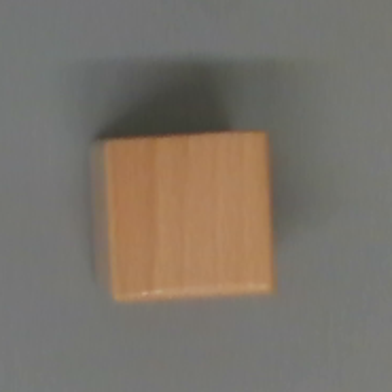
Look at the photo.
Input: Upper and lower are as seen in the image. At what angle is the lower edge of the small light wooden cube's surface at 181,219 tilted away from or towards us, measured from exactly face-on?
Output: Away by 4 deg
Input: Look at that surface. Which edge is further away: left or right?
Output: Right
